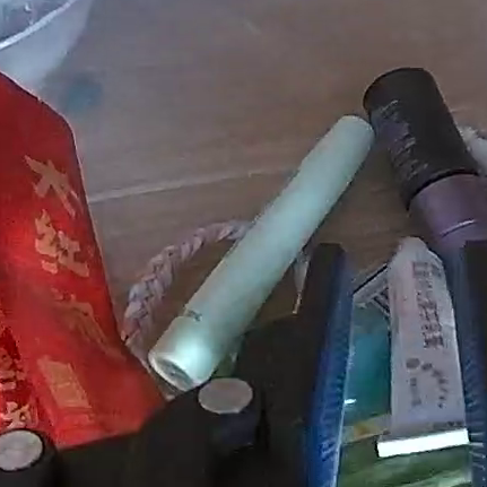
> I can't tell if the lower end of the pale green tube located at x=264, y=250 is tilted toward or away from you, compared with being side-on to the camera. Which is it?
Toward me
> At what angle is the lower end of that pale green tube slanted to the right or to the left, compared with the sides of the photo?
37° to the left
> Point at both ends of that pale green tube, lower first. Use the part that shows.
x=166, y=383 and x=363, y=118
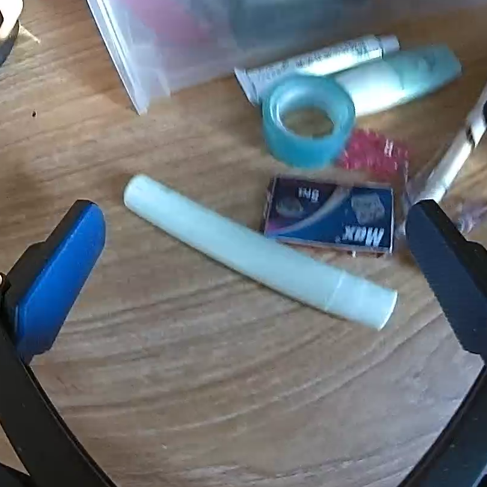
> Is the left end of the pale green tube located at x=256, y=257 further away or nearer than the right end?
Further away
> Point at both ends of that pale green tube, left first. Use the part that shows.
x=127, y=185 and x=391, y=314
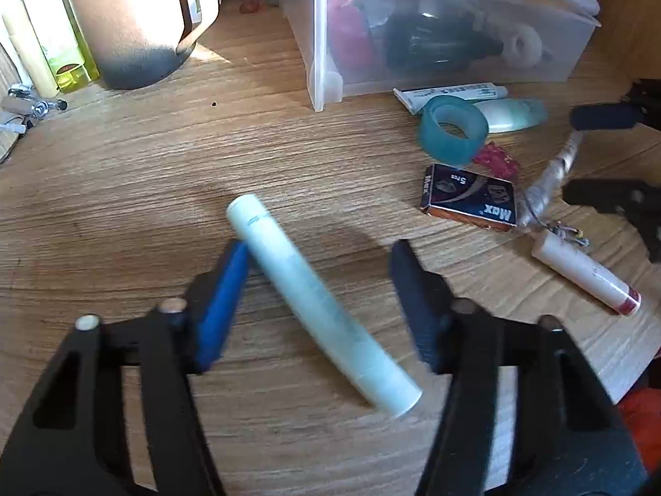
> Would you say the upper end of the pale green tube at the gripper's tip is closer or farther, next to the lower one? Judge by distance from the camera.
Farther
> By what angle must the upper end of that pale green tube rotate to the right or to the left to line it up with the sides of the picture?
Turn it 40° to the right
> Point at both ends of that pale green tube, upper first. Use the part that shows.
x=235, y=199 and x=409, y=409
